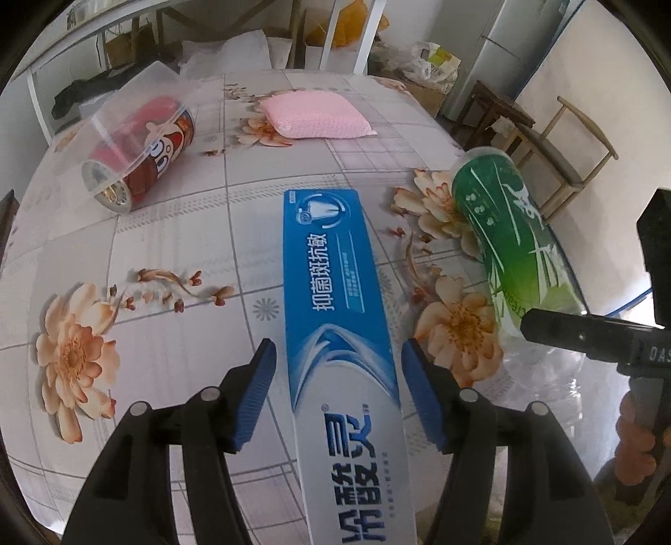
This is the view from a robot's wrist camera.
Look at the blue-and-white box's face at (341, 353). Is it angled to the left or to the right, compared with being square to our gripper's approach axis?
Right.
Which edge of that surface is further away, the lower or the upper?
Upper.
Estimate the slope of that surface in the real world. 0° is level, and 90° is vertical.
3 degrees.
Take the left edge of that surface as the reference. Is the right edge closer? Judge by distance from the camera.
No.
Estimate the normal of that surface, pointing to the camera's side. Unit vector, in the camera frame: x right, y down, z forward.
x=0.13, y=-0.49, z=-0.86
